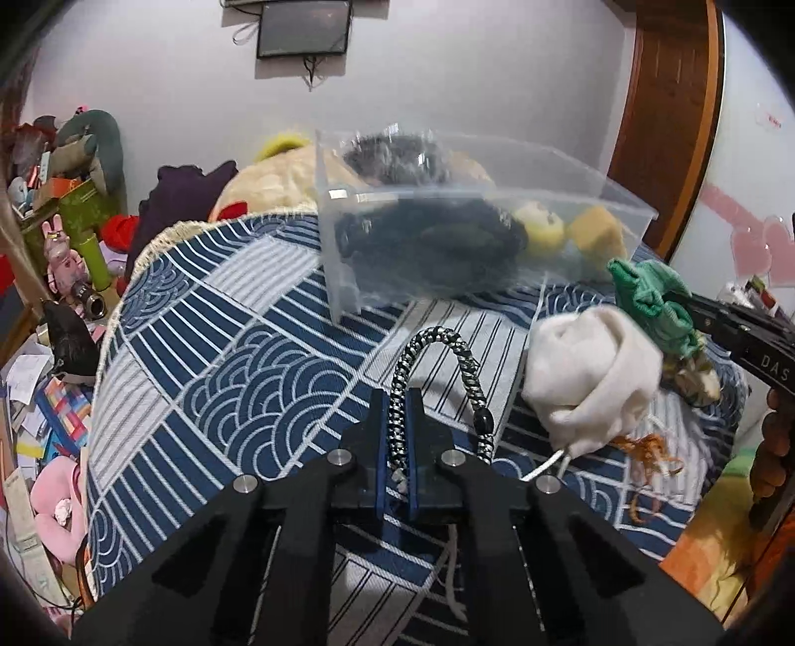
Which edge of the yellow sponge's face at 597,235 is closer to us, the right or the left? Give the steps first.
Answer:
Normal (right, down, forward): x=0.23, y=0.75, z=-0.62
Result: The left edge.
